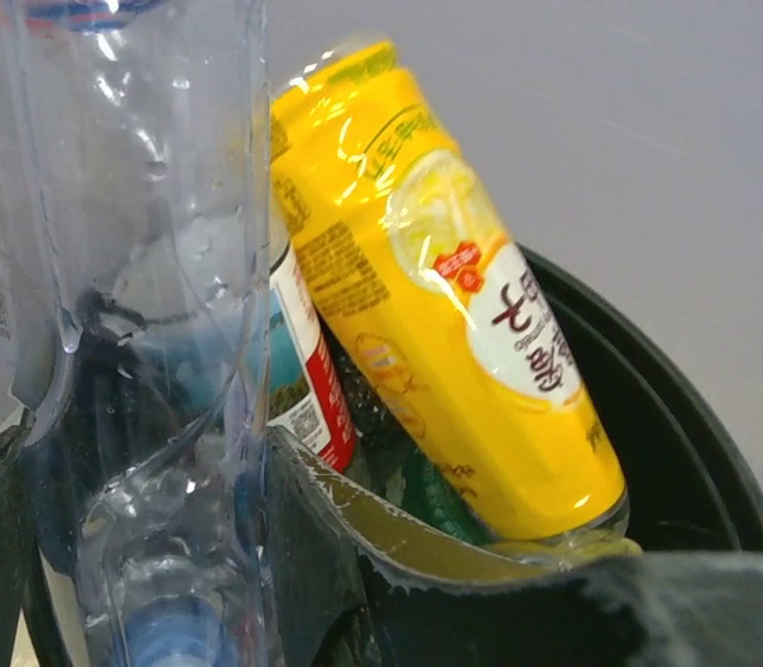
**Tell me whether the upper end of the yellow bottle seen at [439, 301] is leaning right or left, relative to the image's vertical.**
left

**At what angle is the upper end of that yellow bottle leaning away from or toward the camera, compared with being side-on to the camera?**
toward by 13 degrees

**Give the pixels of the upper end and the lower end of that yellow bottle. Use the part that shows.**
[308, 66] and [582, 566]

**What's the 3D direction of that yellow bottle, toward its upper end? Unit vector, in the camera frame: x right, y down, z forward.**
(-0.46, -0.87, -0.19)

